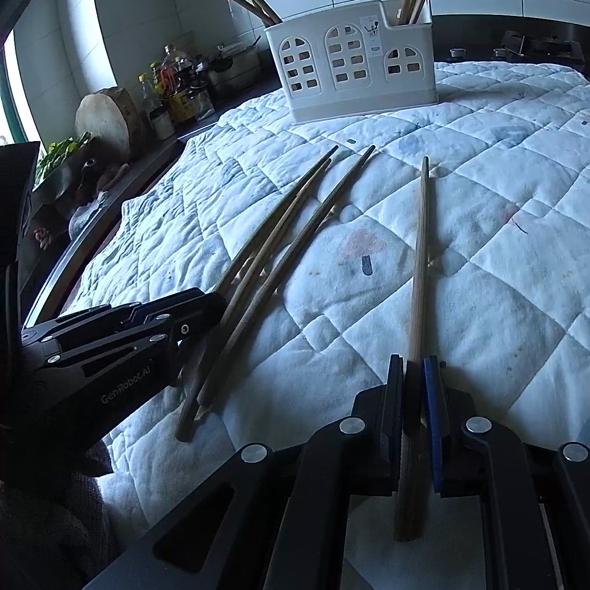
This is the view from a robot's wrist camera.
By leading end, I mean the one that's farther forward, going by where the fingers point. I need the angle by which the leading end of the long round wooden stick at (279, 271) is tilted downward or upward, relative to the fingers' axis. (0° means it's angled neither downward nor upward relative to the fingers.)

Upward by 38°.

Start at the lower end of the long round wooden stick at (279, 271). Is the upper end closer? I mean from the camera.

No.

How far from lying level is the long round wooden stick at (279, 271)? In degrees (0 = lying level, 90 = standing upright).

0°.

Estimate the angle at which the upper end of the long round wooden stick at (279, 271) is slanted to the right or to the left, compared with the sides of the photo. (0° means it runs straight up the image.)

To the right by 34°.

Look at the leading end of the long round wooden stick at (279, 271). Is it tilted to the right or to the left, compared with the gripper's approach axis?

To the right.

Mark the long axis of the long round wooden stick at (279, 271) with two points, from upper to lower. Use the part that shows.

(375, 147) and (200, 405)

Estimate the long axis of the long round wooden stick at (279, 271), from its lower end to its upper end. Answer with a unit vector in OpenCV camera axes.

x=0.48, y=-0.77, z=0.41

